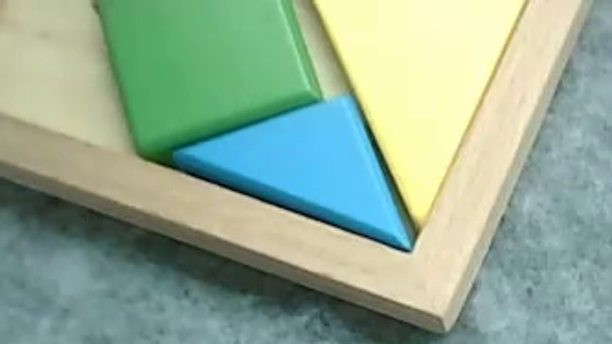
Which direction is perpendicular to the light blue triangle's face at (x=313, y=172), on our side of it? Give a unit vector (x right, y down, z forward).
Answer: (-0.26, -0.50, -0.82)
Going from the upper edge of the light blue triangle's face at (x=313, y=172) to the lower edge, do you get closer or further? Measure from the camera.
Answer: Closer.
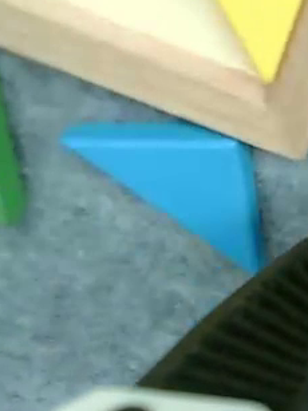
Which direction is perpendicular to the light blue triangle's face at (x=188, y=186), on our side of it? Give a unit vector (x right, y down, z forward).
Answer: (-0.34, 0.59, -0.73)
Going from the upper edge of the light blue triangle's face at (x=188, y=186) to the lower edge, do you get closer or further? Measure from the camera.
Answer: Further.
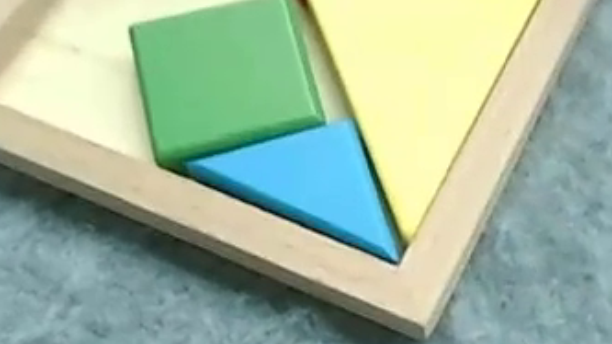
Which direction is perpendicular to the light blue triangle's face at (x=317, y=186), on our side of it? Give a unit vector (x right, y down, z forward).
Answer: (-0.16, -0.51, -0.84)
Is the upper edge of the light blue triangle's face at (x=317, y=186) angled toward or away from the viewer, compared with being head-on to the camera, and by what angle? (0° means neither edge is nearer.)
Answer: Away by 30°.
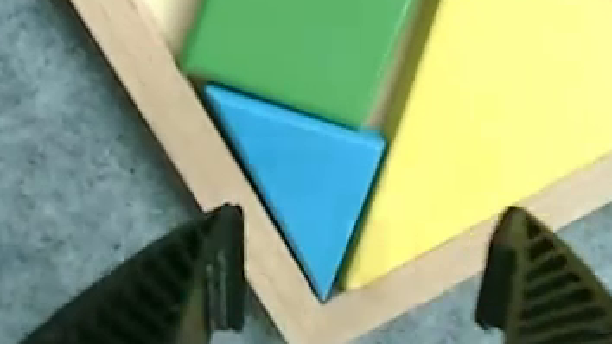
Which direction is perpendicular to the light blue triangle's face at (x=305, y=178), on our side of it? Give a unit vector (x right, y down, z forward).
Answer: (0.11, 0.34, -0.93)
